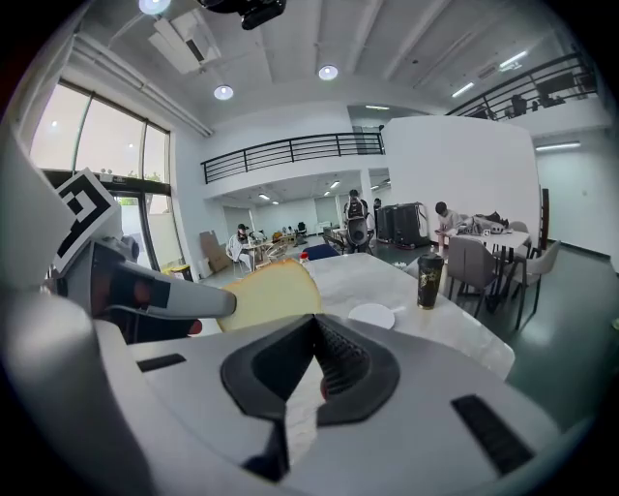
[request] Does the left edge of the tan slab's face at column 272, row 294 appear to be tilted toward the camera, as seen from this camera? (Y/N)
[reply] Y
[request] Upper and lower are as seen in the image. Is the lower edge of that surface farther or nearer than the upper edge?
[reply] Nearer
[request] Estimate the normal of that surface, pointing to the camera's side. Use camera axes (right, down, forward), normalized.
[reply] [0.50, -0.52, -0.69]
